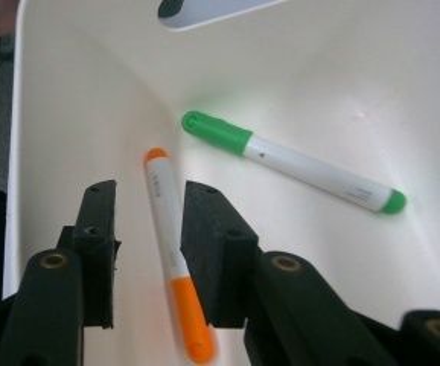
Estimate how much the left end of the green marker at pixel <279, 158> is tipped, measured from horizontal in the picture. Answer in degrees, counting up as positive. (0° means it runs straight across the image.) 22
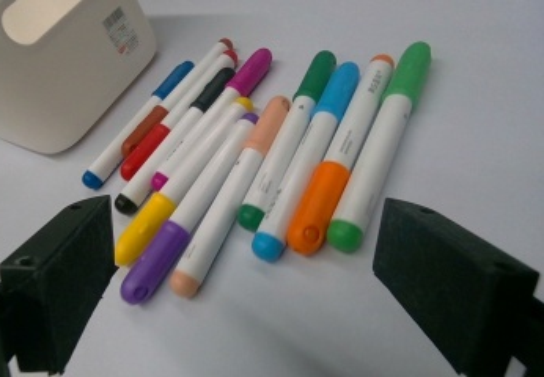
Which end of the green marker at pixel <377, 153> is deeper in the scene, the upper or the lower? the upper end
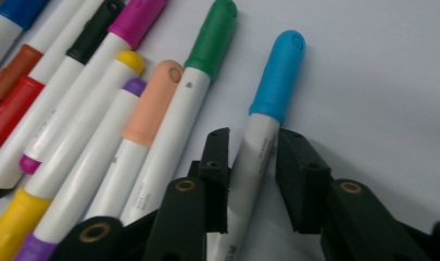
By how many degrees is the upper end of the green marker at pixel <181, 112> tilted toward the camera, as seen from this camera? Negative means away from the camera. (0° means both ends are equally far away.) -13
